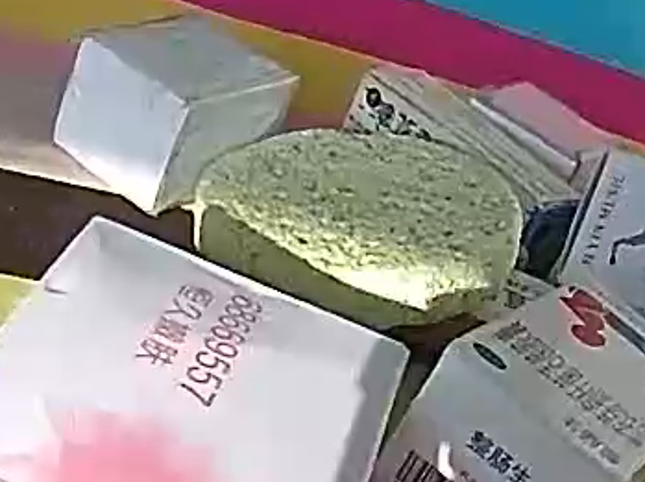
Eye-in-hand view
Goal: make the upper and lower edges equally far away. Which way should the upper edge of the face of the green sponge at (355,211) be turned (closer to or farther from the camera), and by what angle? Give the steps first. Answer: Normal (right, down, forward): x=0.06, y=-0.86, z=-0.51
Result: Turn it closer to the camera by 61 degrees.
